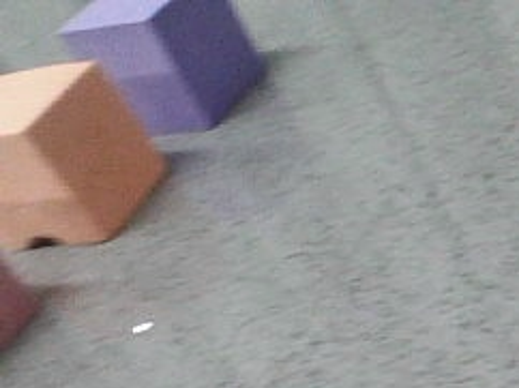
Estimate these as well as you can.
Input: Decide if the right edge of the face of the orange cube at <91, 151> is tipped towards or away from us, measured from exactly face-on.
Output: away
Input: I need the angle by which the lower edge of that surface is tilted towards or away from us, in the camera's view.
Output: towards by 7°
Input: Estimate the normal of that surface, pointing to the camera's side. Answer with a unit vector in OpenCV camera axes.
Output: (0.73, -0.07, -0.68)
